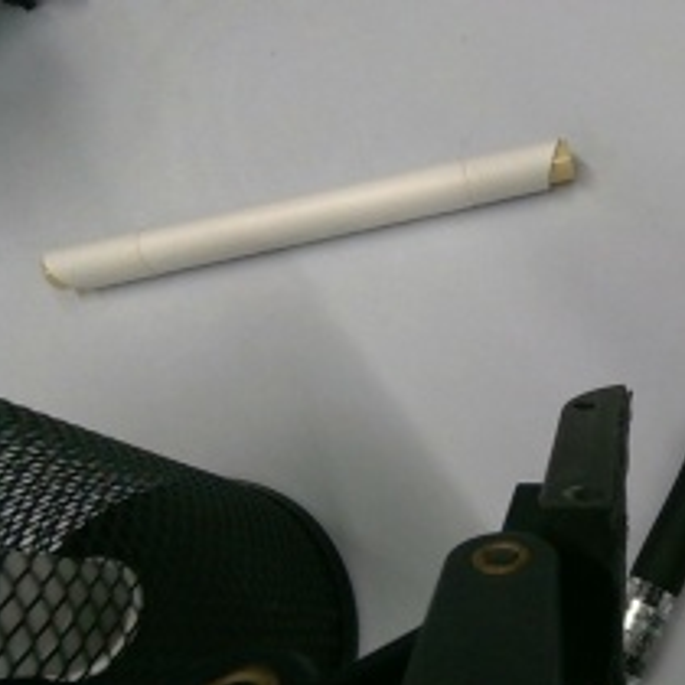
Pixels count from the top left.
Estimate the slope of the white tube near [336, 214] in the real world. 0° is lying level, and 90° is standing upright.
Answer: 0°.
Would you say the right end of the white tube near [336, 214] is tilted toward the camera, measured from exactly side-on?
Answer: Yes.
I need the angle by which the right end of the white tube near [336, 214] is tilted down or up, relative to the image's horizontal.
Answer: Up by 12°.
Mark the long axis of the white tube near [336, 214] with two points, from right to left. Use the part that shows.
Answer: [573, 162] and [46, 277]
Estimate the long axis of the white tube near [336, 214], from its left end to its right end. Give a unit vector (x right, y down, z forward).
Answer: [0.91, -0.22, -0.35]
